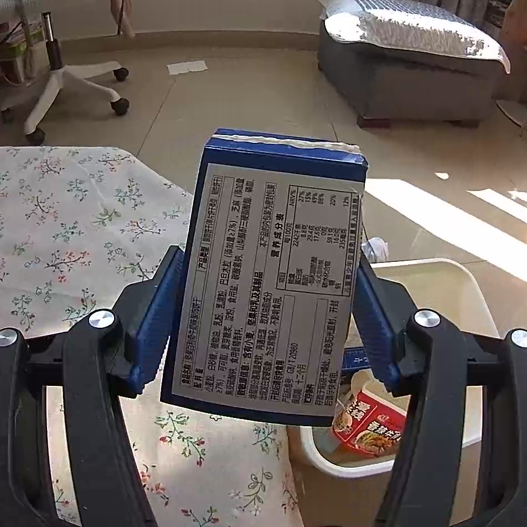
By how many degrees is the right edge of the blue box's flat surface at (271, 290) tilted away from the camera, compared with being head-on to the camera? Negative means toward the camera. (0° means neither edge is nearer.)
1
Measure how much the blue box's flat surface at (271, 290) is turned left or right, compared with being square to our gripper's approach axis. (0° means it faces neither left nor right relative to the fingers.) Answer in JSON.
{"direction": "none", "degrees": 0}
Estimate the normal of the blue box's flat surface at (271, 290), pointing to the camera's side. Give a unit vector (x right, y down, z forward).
[0.00, -0.05, -1.00]
